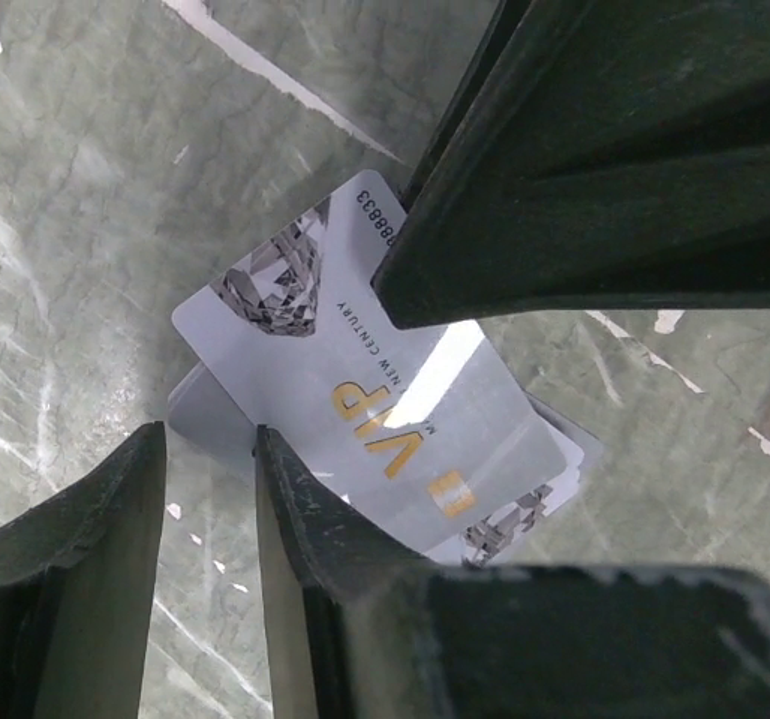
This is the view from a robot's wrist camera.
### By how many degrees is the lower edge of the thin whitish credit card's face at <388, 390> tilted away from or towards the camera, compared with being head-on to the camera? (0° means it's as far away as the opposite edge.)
Away by 20°

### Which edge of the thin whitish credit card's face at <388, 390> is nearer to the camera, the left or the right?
Left

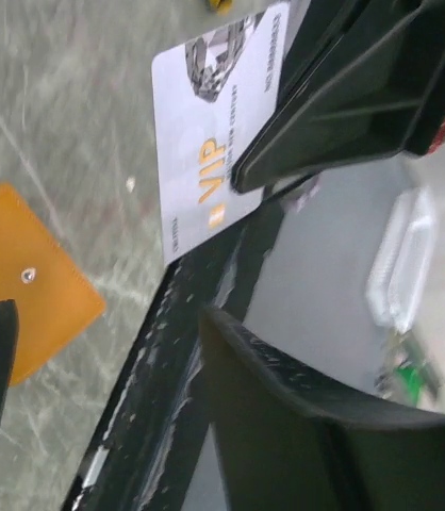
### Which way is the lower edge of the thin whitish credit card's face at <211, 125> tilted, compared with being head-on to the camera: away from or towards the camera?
Away

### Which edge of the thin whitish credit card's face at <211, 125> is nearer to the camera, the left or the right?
Left

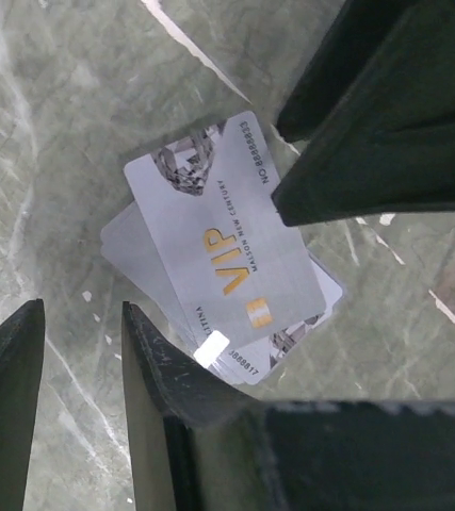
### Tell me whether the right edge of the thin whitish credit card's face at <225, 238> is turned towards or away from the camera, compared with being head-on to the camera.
Away

